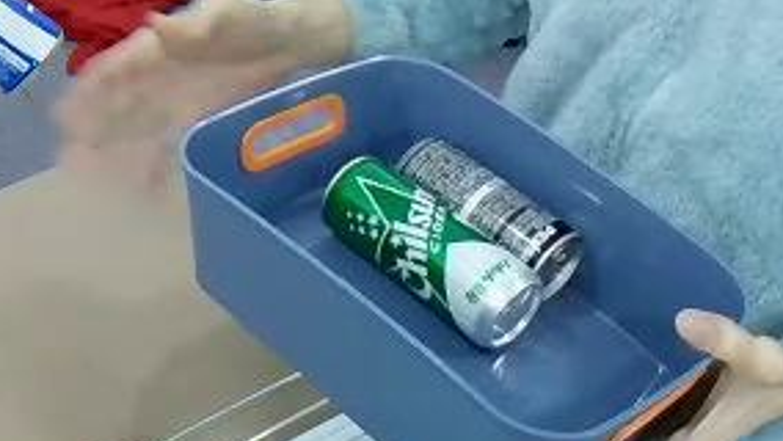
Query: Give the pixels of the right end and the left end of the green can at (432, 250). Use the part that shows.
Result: (529, 324) and (332, 179)
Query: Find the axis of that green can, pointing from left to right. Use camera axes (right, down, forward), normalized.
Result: (0.69, 0.51, -0.51)
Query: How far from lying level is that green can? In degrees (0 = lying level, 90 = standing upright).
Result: 2 degrees
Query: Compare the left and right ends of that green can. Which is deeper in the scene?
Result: the left end
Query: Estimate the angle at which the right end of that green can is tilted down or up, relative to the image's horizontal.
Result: down by 36 degrees
